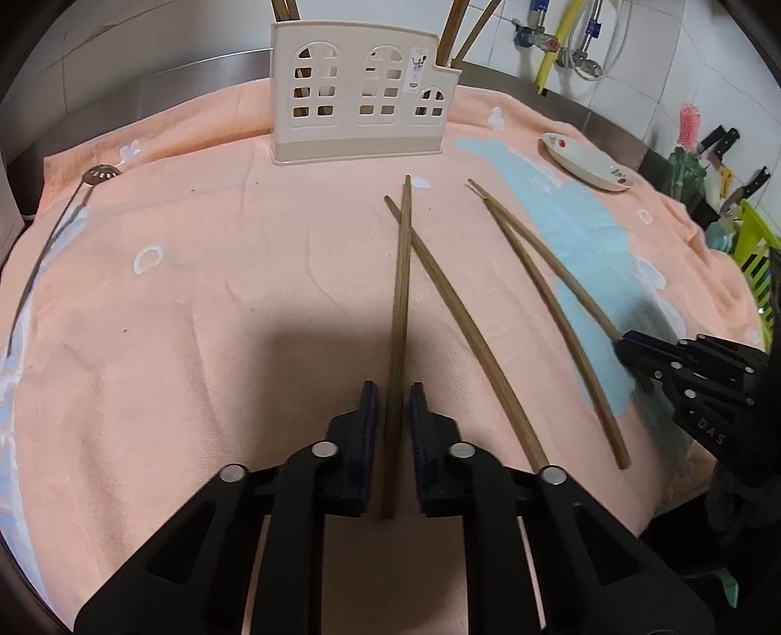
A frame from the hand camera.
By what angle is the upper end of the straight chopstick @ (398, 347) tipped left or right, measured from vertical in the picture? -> Right by 3°
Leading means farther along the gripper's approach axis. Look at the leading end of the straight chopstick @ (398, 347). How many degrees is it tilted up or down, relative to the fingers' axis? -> Up by 37°
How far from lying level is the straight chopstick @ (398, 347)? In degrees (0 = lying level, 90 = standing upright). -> 1°
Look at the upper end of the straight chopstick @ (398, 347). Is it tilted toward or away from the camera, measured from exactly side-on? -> Away from the camera
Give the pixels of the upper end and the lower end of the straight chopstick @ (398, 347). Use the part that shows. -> (407, 175) and (388, 518)
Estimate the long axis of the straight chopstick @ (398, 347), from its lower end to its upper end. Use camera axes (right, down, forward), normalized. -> [0.06, -0.79, 0.60]
